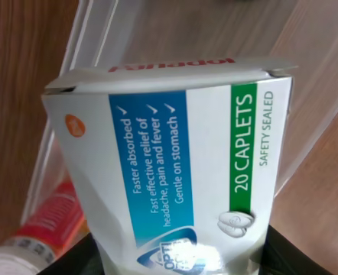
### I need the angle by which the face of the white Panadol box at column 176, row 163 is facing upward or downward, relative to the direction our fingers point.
upward by 3 degrees

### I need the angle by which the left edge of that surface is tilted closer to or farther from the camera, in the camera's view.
closer to the camera by 1 degree

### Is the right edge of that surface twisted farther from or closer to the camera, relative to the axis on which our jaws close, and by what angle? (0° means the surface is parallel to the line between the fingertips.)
farther from the camera by 3 degrees

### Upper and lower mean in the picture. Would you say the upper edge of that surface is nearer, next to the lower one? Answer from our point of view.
yes

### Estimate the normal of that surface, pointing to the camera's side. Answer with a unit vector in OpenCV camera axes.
x=-0.01, y=0.39, z=-0.92

